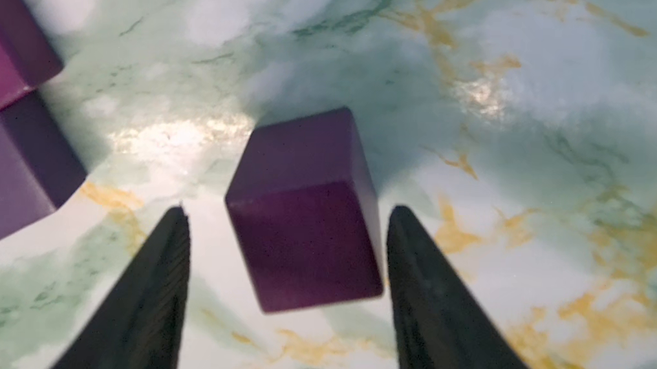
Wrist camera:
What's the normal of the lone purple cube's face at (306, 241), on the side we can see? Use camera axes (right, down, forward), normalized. x=-0.03, y=0.55, z=-0.84
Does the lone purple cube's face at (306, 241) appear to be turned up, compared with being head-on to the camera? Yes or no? No
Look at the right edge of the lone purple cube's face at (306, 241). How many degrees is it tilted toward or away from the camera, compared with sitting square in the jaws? 7 degrees toward
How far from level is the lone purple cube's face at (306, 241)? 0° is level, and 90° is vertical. 0 degrees
